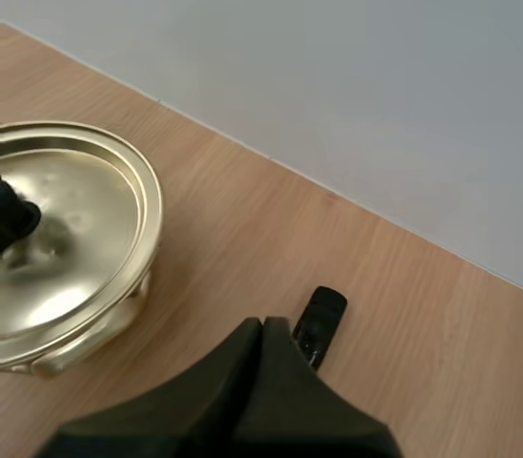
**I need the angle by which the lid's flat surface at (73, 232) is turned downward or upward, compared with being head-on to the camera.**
upward by 33 deg

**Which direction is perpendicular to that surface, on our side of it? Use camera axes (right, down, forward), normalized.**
[0.06, -0.53, -0.85]

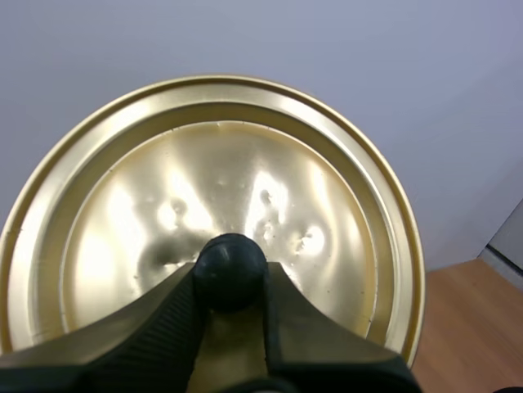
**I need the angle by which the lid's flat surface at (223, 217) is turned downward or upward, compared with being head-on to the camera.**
upward by 5 deg

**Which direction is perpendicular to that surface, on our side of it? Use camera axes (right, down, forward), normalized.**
[0.12, -0.16, -0.98]

